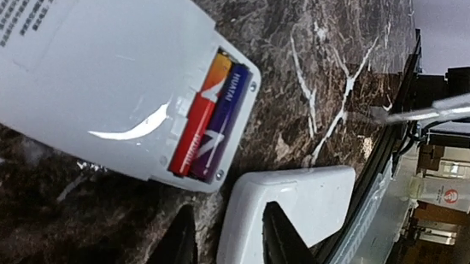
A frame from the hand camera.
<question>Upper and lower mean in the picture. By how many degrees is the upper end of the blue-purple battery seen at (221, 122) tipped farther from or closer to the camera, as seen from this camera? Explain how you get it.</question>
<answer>Ends: upper (243, 65); lower (200, 179)
Axis, lower to upper (right, down, forward): (0.34, -0.94, 0.10)
Result: 7 degrees farther.</answer>
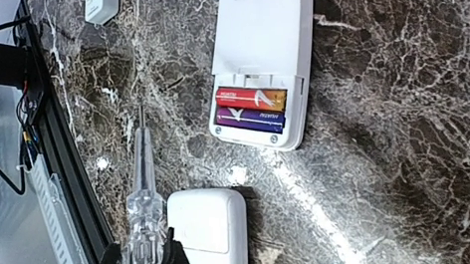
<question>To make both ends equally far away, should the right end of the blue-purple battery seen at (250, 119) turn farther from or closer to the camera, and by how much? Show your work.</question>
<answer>Ends: right (284, 123); left (216, 115)
Axis, left to right (right, down, forward): (0.80, 0.13, -0.59)
Result: Turn it 34 degrees farther from the camera.</answer>
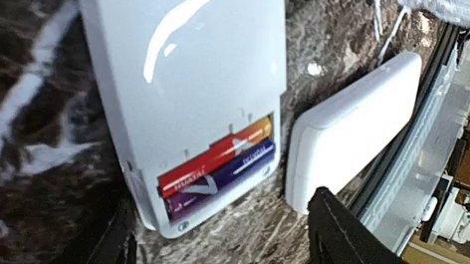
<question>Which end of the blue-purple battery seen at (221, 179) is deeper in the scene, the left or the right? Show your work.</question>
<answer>Ends: right (274, 145); left (165, 210)
Axis, left to right (right, down, forward): (0.76, -0.43, 0.49)
Result: Right.</answer>
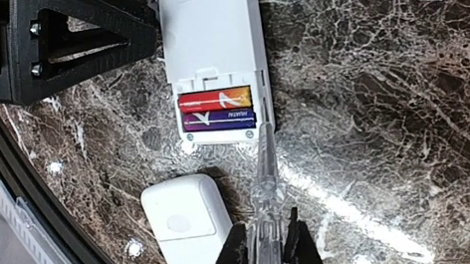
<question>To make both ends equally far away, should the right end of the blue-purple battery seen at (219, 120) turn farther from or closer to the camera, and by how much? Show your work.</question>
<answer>Ends: right (255, 118); left (183, 123)
Axis, left to right (right, down, forward): (0.89, -0.06, -0.46)
Result: Turn it 30 degrees farther from the camera.</answer>
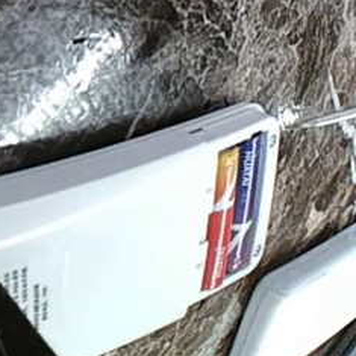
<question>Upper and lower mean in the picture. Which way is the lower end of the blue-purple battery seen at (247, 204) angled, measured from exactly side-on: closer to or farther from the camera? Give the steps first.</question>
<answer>Ends: lower (237, 274); upper (253, 133)
Axis, upper to lower (right, down, forward): (-0.01, 0.90, 0.43)
Result: Farther.</answer>
